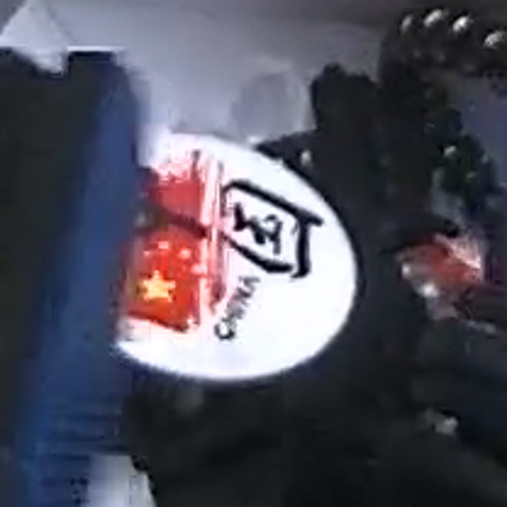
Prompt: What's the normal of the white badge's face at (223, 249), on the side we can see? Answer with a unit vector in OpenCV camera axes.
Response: (0.23, -0.59, -0.78)

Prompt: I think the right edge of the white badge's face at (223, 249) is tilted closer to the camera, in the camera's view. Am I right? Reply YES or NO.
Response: NO

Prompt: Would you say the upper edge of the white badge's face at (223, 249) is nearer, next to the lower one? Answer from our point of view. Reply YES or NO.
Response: NO

